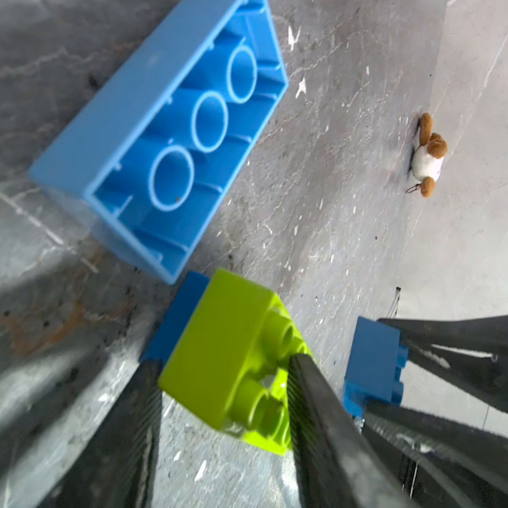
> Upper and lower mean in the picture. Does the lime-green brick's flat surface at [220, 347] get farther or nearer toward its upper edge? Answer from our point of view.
Farther.
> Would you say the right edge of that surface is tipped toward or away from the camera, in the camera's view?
Toward.
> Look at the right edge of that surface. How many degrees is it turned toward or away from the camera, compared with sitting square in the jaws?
Toward by 13 degrees.
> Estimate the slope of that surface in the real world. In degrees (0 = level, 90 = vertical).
82 degrees.
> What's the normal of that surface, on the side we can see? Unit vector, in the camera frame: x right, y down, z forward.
x=-0.15, y=-0.45, z=-0.88
